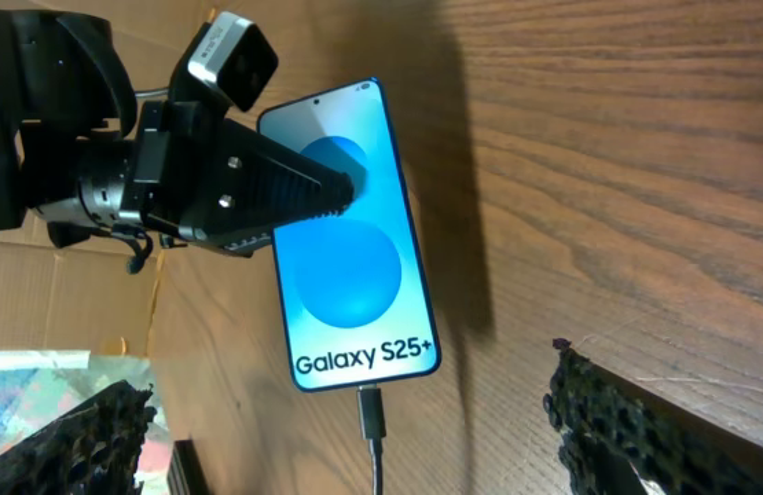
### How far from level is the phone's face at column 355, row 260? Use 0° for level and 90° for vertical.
40 degrees

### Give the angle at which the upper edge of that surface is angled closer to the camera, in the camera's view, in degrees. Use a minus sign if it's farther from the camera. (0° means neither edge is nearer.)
-6

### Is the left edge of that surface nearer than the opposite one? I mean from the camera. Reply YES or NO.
NO

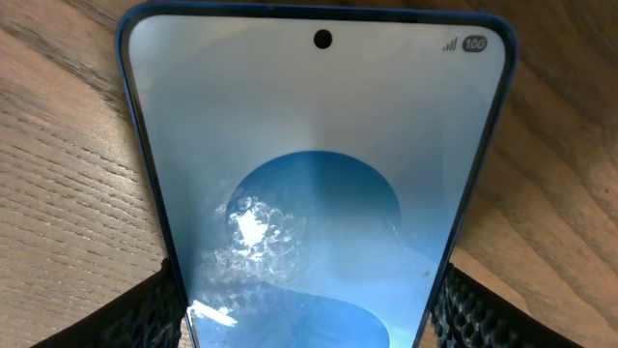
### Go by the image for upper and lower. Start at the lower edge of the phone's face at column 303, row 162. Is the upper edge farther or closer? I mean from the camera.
Closer

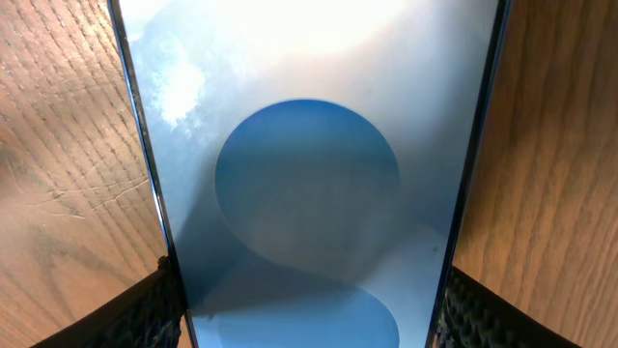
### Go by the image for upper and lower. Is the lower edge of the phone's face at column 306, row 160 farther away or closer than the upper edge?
Farther away

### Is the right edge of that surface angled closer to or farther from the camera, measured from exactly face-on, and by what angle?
1 degree closer

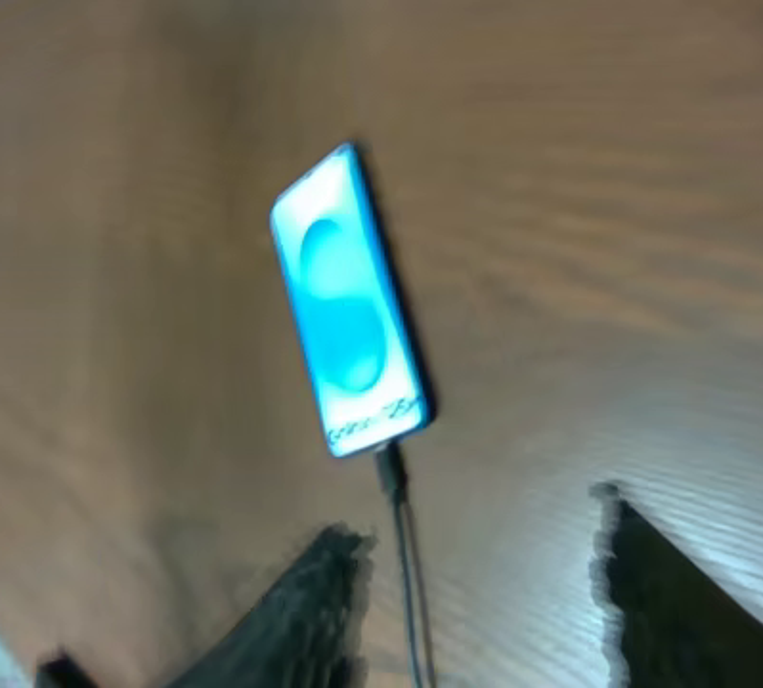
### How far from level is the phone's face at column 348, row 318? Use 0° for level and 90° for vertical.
1 degree

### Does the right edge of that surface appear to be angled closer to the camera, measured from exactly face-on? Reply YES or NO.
YES

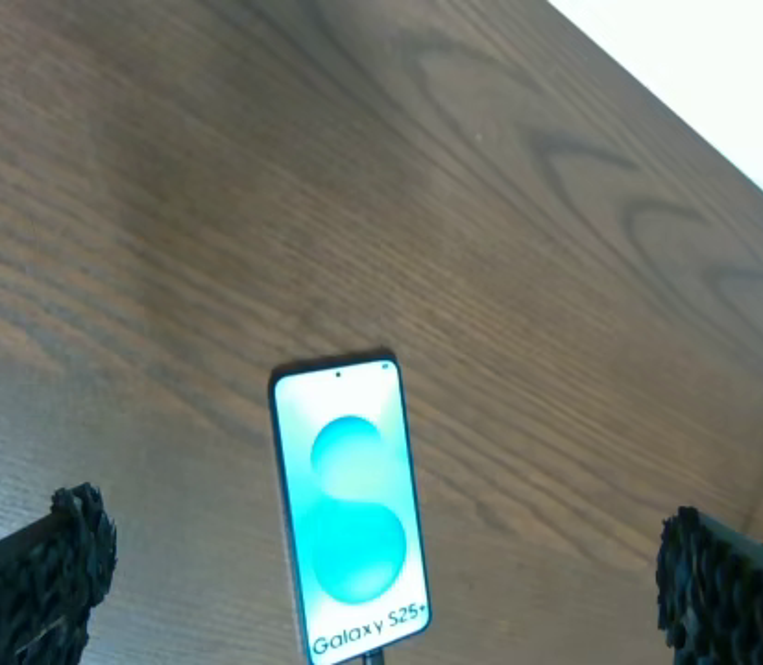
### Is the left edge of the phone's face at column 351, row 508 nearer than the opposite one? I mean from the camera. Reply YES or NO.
YES

